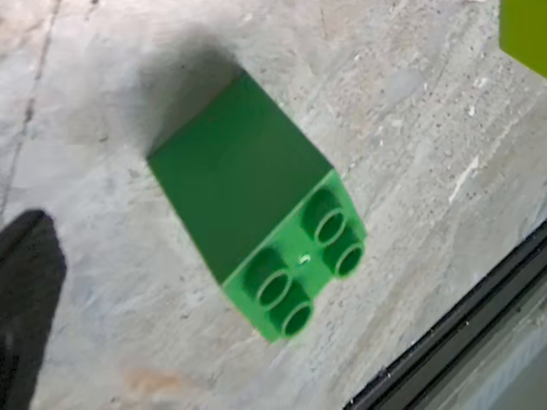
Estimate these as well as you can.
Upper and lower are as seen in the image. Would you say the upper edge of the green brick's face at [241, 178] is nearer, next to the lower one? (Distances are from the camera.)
No
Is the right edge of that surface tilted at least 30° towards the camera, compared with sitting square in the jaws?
No
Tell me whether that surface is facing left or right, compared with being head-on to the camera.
Left
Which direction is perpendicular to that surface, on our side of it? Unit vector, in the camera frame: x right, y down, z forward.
x=-0.32, y=-0.39, z=-0.86
